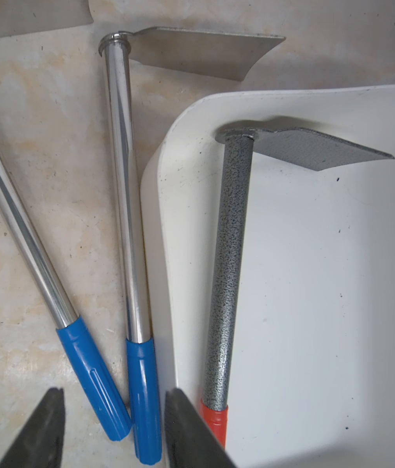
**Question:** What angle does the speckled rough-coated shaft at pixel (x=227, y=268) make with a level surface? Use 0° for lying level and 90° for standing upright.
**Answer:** 4°

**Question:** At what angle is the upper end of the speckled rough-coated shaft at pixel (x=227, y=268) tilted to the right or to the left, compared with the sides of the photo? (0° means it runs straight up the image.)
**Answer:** 6° right

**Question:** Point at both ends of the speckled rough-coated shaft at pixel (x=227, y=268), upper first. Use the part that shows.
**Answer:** (x=240, y=132) and (x=213, y=409)

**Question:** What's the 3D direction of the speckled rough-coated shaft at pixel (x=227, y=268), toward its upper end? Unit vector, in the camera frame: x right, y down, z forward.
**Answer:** [0.08, -0.99, -0.07]

